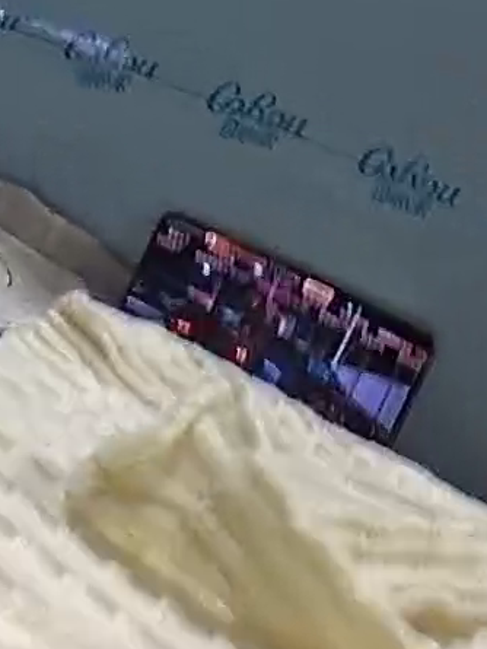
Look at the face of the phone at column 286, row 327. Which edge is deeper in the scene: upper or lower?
Upper

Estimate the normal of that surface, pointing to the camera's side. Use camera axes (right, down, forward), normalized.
(-0.06, -0.25, -0.97)

